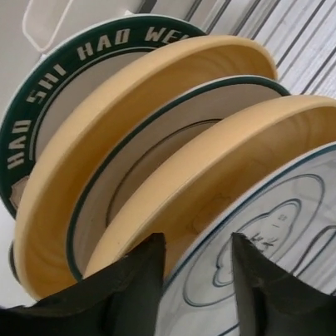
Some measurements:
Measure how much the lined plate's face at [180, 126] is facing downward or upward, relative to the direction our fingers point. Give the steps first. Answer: Normal (right, down, forward): [0.47, 0.56, -0.68]
Fingers: [0.08, -0.70, 0.71]
Result: 2° upward
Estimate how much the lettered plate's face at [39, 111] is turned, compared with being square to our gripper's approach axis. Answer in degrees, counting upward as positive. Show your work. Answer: Normal (right, down, forward): [0.62, 0.60, -0.50]
Fingers: [0.08, -0.70, 0.71]
Result: -11
